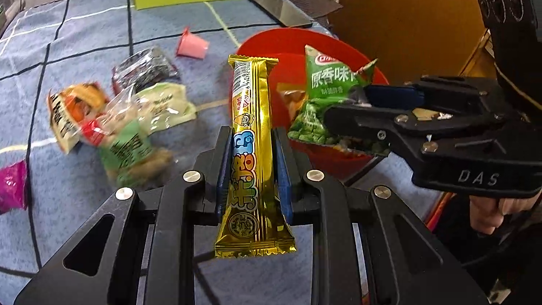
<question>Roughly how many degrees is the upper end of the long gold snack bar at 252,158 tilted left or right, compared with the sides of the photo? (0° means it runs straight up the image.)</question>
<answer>2° left</answer>
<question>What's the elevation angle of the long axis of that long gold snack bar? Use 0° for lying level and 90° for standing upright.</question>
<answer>7°</answer>
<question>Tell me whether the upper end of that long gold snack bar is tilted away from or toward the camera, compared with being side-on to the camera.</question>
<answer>Away</answer>
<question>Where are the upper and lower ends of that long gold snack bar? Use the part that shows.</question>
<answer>248,54 and 256,259</answer>
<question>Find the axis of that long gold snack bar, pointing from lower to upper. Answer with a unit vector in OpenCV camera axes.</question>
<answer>[-0.08, -0.94, 0.34]</answer>
